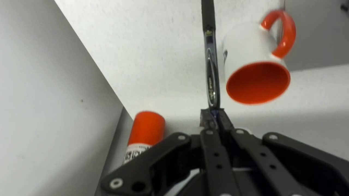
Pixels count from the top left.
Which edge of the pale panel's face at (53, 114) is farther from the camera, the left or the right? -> the right edge
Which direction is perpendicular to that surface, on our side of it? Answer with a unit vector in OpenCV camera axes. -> x=0.97, y=-0.03, z=-0.26
